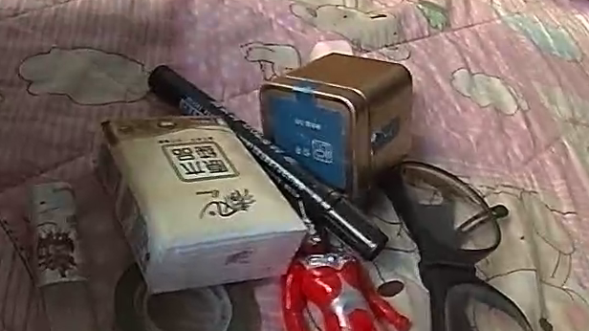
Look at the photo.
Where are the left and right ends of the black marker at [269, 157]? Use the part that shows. [154, 67] and [379, 252]
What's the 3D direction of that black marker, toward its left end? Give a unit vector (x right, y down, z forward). x=-0.72, y=-0.60, z=0.36
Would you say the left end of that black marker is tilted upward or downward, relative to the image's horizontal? up
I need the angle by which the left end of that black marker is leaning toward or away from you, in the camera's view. 25 deg away
